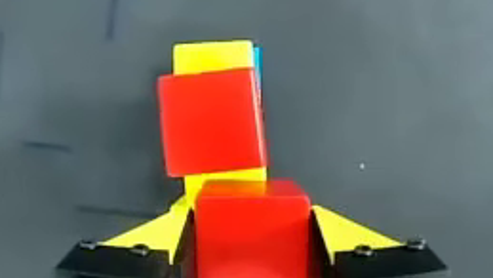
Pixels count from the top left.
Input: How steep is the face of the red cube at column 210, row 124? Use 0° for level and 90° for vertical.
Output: 2 degrees
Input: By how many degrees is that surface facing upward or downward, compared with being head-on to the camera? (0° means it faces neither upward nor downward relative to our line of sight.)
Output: 0 degrees
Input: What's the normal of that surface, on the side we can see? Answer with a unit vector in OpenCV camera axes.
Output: x=-0.01, y=0.04, z=-1.00
